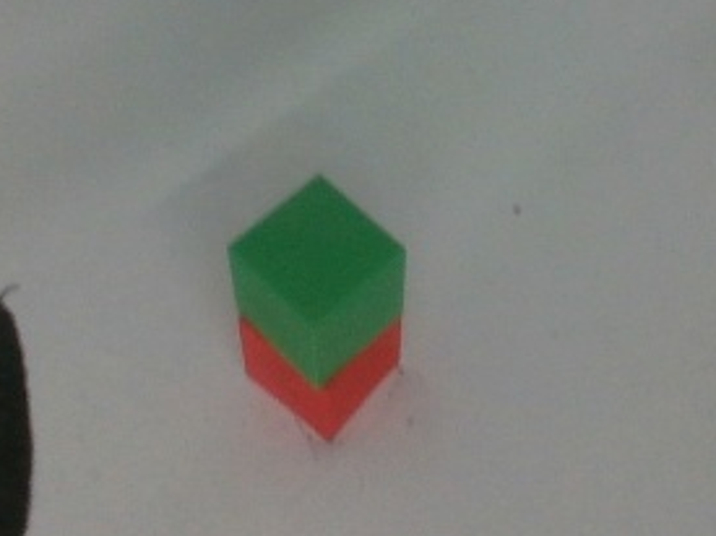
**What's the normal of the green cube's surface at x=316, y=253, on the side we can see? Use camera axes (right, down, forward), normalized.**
x=0.00, y=-0.47, z=-0.89

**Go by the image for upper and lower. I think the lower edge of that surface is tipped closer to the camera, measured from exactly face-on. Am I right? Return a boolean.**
True

